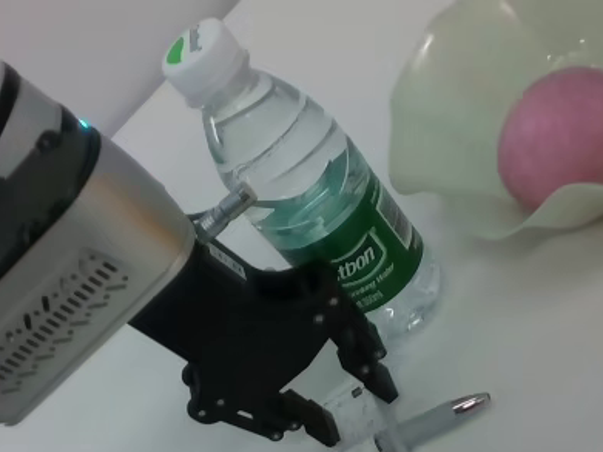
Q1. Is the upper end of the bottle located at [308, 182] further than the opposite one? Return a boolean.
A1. False

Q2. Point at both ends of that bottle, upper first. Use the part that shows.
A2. [180, 37] and [428, 319]

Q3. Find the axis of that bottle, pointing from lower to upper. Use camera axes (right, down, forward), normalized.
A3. [-0.63, -0.68, -0.38]

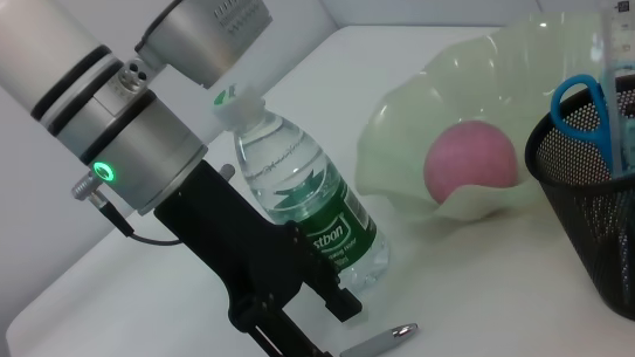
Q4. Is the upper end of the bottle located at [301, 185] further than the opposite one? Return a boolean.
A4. False

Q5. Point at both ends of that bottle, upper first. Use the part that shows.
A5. [222, 92] and [380, 277]

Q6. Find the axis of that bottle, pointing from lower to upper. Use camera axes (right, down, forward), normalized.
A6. [-0.62, -0.73, -0.29]

